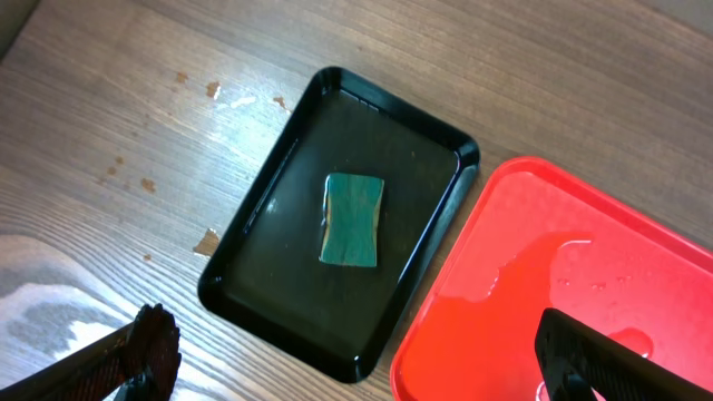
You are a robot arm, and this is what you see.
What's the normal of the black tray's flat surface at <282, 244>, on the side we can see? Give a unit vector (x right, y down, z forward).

x=0.03, y=-0.07, z=-1.00

